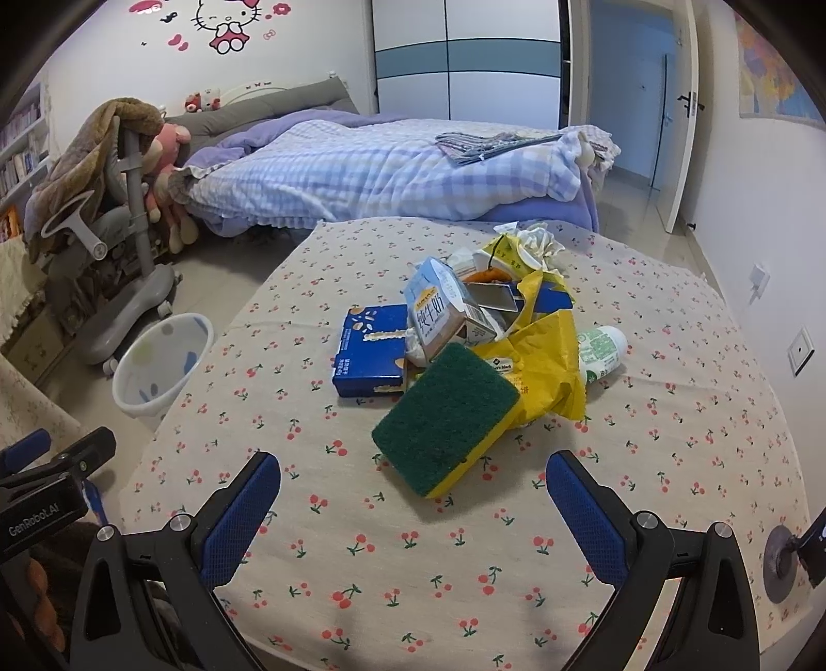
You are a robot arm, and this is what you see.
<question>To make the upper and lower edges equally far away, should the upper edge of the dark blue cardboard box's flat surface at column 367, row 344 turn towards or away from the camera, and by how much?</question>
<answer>Turn it 46 degrees towards the camera</answer>
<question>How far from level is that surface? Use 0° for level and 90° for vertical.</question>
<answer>4 degrees</answer>
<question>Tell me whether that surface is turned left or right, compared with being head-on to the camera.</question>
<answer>Left</answer>
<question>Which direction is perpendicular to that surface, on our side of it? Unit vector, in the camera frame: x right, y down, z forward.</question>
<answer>[-0.09, -0.73, -0.68]</answer>
